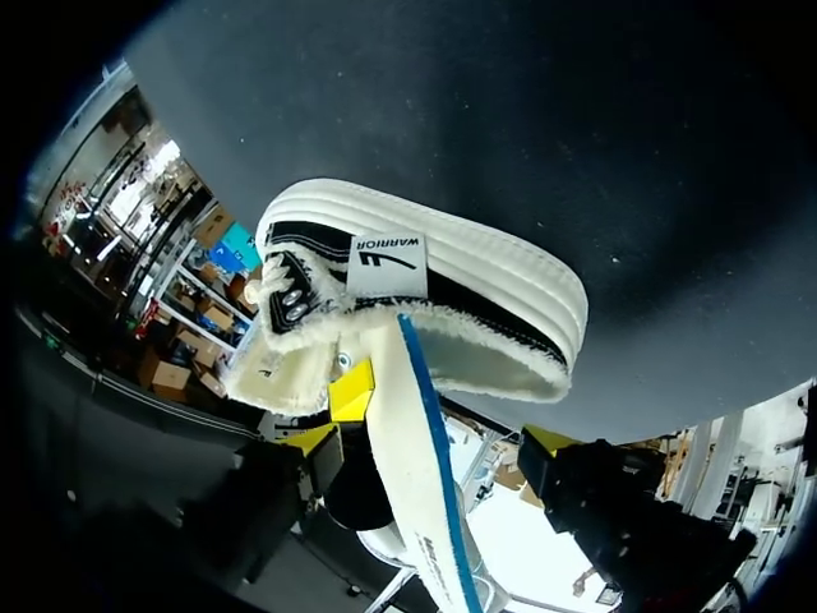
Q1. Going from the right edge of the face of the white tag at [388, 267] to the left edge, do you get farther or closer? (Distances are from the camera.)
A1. farther

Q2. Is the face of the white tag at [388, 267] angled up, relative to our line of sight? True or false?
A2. true

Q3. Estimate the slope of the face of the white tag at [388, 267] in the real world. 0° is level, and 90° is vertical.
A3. 78 deg

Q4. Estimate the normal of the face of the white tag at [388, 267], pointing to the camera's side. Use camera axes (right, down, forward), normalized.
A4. [-0.21, -0.24, -0.95]

